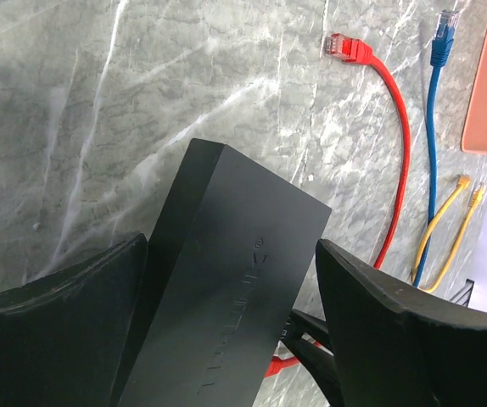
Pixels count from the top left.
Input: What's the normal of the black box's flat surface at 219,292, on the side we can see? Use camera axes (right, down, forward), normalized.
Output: x=0.66, y=0.26, z=-0.70
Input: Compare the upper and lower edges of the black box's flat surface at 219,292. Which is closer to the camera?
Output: upper
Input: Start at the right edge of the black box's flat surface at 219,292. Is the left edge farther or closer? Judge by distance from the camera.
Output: closer
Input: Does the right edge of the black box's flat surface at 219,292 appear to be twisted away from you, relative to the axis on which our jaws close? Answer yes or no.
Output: yes
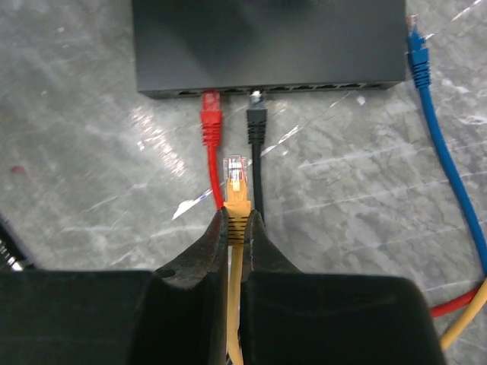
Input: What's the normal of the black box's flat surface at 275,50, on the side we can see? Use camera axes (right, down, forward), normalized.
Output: x=-0.06, y=0.10, z=-0.99
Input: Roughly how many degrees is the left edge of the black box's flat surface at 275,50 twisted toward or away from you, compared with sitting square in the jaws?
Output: 2° away
